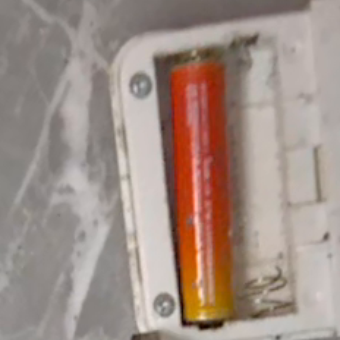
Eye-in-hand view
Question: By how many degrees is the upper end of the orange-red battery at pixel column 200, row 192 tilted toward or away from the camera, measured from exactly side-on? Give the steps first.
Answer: Ends: upper column 193, row 50; lower column 207, row 325
Axis, lower to upper (right, down, forward): (-0.06, -0.99, 0.13)
Result: away by 6 deg

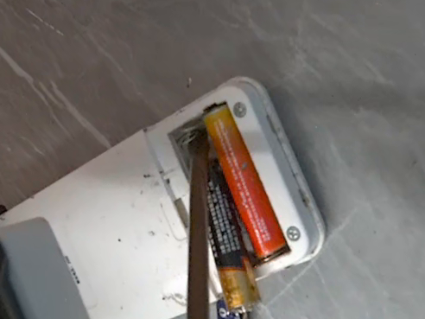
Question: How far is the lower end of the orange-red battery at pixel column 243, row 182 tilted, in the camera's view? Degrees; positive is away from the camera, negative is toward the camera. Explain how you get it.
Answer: Ends: lower column 274, row 256; upper column 212, row 108
Axis, upper to lower (right, down, forward): (0.40, 0.90, -0.13)
Result: -5

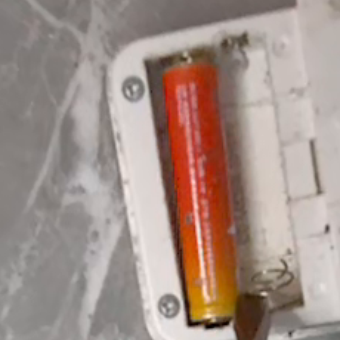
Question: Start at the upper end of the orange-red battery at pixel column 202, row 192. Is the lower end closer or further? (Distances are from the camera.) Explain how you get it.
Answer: Ends: lower column 217, row 325; upper column 185, row 50
Axis, upper to lower (right, down, forward): (0.12, 0.97, -0.21)
Result: closer

